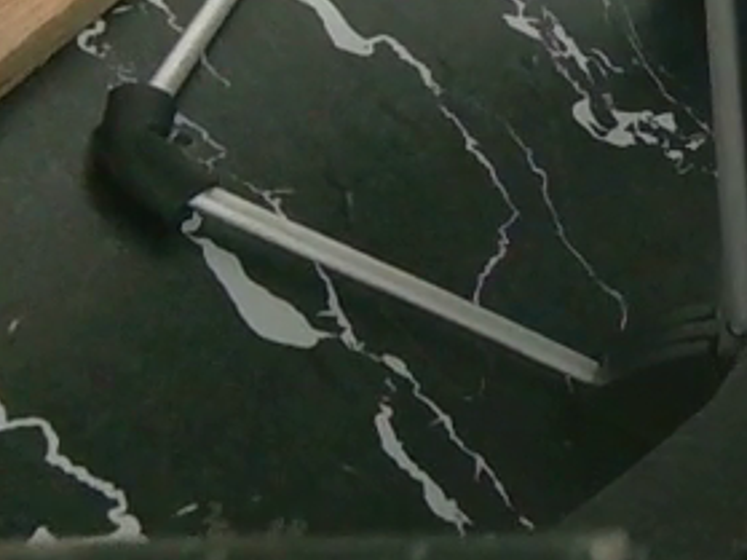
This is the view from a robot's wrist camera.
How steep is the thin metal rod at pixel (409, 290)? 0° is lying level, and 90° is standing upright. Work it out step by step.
Ends: right (603, 377); left (196, 193)
Axis, left to right (right, down, forward): (0.89, 0.43, 0.15)
Up: (0.35, -0.49, -0.80)
Result: 1°
